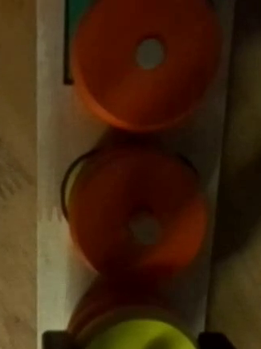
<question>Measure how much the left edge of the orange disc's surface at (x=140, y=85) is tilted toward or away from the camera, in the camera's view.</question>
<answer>Toward the camera by 4 deg.</answer>
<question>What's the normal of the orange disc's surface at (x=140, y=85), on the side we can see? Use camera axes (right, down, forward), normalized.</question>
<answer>[0.05, 0.15, -0.99]</answer>
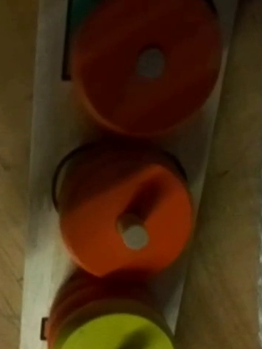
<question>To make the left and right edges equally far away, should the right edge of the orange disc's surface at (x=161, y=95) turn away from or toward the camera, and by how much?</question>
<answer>Turn it toward the camera by 14 deg.</answer>
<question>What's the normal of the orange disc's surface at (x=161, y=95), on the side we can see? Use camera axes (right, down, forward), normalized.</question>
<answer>[0.19, 0.23, -0.95]</answer>
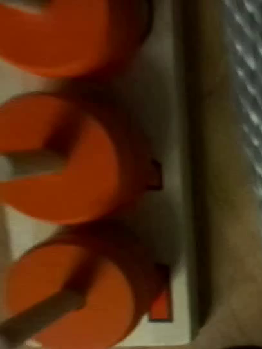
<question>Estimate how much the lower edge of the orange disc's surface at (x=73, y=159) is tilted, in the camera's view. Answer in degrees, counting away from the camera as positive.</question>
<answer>8</answer>
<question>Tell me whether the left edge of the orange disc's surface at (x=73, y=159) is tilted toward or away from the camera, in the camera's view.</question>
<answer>Away from the camera.</answer>
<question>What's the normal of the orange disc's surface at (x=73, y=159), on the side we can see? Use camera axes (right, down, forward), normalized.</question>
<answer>[-0.34, 0.15, -0.93]</answer>
